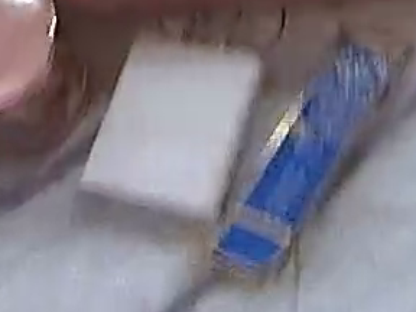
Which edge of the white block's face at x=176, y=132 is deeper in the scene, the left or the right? left
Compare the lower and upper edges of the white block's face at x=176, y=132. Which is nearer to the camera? lower
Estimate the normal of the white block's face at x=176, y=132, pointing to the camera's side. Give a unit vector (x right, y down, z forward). x=-0.11, y=-0.25, z=-0.96
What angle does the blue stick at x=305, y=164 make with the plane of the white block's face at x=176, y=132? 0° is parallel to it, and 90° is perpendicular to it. 1 degree
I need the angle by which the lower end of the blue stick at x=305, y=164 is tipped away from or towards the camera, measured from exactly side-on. 10 degrees towards
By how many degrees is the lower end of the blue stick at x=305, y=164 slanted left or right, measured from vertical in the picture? 31 degrees left
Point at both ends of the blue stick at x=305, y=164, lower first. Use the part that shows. x=233, y=275 and x=370, y=49
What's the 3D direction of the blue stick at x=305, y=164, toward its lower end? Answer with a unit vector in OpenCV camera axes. x=-0.50, y=0.85, z=-0.13
